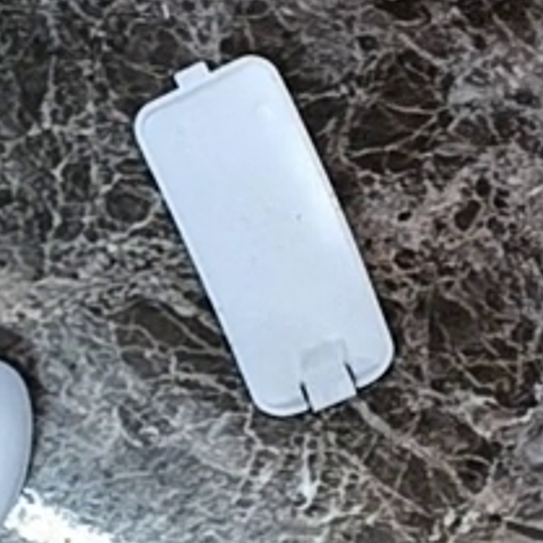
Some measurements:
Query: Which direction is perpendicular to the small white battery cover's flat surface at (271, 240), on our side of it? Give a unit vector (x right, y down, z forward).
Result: (0.03, 0.13, -0.99)
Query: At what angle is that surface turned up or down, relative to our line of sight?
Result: 5° down
